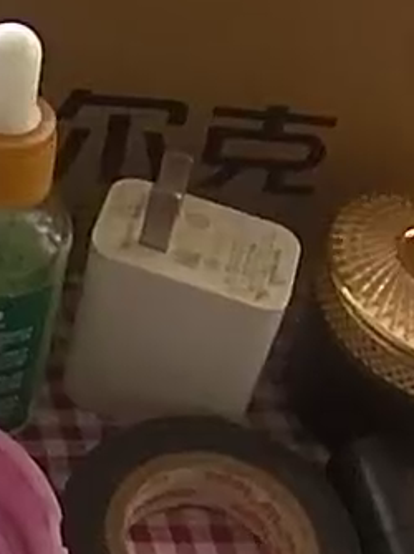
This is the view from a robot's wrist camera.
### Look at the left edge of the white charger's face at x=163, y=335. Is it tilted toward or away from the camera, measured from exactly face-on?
Away

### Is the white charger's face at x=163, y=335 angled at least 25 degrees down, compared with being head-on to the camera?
Yes

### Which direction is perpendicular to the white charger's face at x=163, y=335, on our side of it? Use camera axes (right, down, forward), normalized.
[-0.18, 0.62, -0.76]

